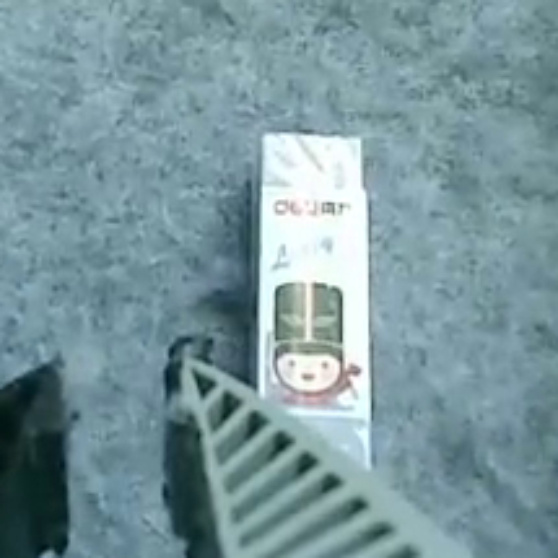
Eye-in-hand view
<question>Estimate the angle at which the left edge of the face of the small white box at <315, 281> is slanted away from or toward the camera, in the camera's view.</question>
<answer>8° toward the camera</answer>
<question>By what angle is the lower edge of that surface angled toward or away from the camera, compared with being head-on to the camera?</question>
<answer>17° toward the camera</answer>
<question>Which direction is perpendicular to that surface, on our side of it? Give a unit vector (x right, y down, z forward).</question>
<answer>(0.10, -0.29, -0.95)</answer>
